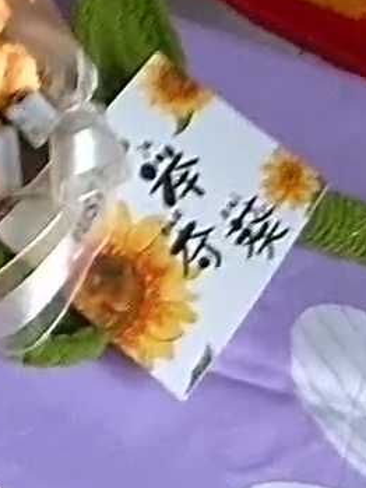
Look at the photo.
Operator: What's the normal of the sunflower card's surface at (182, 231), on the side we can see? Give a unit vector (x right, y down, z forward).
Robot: [0.35, -0.40, -0.85]
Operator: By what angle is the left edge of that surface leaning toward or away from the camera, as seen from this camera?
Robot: 23 deg toward the camera
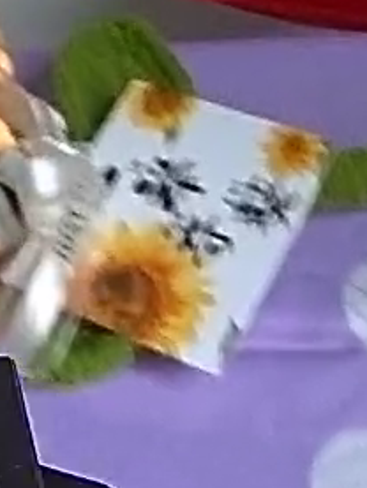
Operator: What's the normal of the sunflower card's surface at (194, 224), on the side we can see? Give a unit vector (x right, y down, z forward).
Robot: [-0.04, -0.56, -0.83]
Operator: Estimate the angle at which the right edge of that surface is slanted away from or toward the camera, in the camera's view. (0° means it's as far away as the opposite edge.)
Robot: 2 deg toward the camera
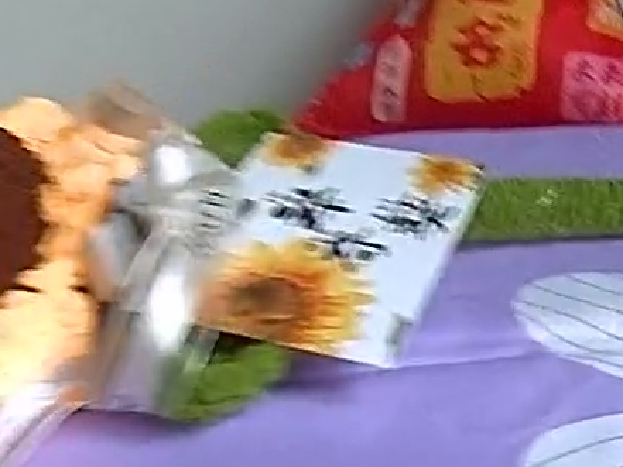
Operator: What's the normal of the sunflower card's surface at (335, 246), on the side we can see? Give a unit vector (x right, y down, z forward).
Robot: [-0.05, -0.80, -0.59]
